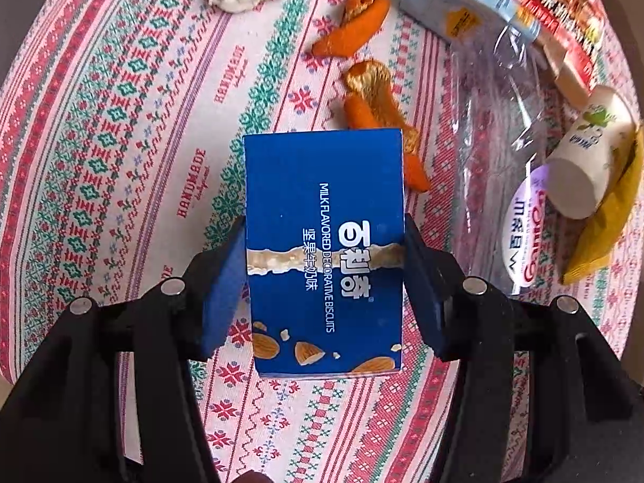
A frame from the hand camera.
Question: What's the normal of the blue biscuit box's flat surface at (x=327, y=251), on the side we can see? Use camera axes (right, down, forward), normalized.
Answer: x=0.00, y=0.11, z=-0.99

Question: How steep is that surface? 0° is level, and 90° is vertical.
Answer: 8°

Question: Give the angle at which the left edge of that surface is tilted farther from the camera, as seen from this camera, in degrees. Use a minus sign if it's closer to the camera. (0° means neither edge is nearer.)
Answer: -1

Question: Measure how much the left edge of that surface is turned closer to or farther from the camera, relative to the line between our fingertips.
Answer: 0°

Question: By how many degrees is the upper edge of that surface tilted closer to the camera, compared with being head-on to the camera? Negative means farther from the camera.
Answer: 8

